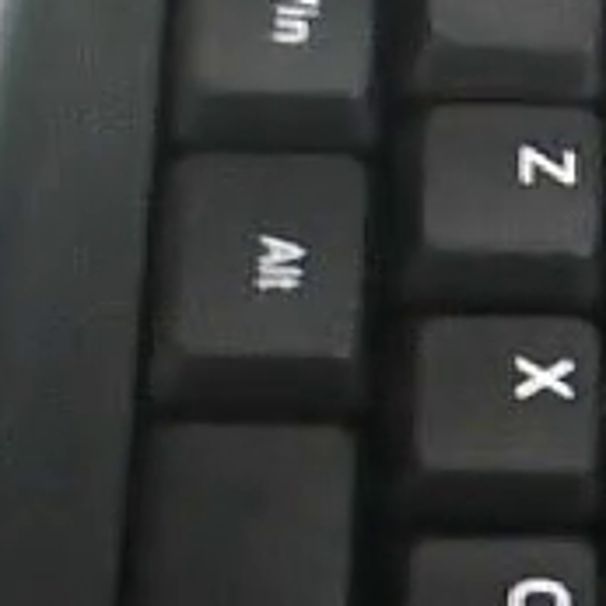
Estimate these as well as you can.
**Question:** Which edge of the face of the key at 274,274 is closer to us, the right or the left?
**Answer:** the right edge

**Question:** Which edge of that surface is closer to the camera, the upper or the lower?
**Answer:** the lower edge

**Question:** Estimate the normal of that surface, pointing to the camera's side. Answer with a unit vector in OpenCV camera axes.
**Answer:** (-0.24, -0.48, -0.85)

